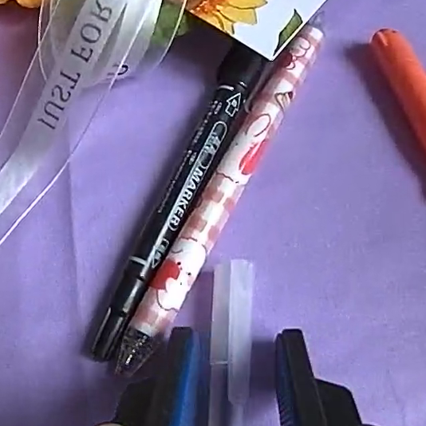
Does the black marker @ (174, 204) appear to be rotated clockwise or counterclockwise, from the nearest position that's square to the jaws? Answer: CW
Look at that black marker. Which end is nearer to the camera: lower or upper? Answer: Lower
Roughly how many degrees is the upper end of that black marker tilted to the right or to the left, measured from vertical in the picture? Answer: 28 degrees right
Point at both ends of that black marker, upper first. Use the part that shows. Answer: (259, 53) and (95, 358)
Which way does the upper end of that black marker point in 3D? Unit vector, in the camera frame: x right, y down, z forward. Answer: x=0.43, y=-0.84, z=0.32
